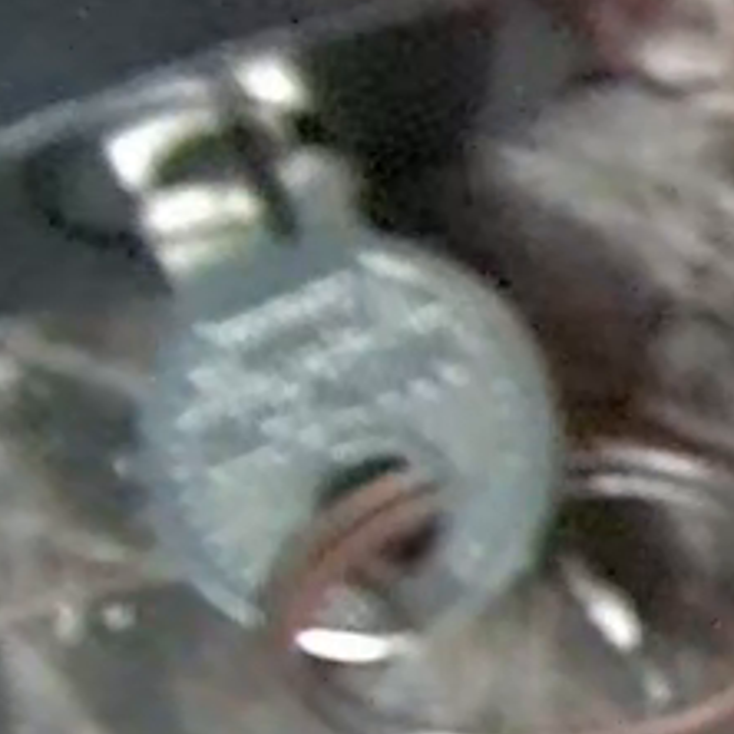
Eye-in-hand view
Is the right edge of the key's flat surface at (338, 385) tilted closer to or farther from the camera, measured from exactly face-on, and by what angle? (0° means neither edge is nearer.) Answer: closer by 31 deg
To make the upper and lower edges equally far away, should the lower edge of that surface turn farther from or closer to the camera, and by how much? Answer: turn it farther from the camera by 11 deg
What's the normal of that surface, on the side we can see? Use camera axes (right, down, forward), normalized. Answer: [-0.51, -0.18, -0.84]
